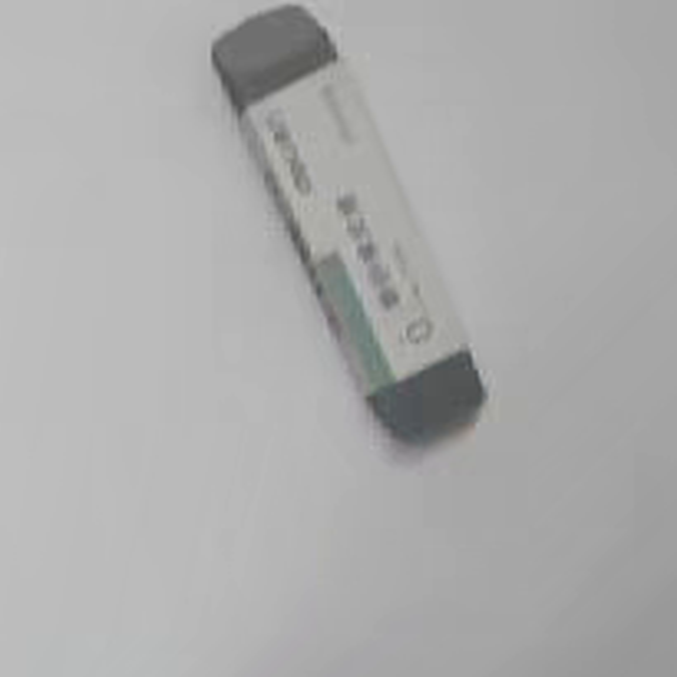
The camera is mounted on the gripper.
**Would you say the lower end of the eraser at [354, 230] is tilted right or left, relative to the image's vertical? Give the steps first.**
Ends: lower [447, 431]; upper [256, 16]
Result: Right

